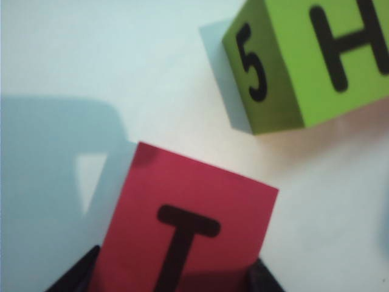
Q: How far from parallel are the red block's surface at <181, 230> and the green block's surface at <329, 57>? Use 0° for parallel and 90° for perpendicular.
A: 4 degrees.
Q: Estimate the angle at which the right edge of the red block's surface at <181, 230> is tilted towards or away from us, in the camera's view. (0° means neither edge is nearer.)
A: 3 degrees away.
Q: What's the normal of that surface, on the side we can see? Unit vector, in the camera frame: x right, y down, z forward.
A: (0.10, -0.04, -0.99)
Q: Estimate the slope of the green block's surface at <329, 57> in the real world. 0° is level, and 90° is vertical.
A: 0 degrees.
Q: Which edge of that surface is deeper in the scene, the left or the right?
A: Right.
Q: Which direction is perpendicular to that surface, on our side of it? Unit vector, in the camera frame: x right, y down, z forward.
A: (0.15, 0.00, -0.99)
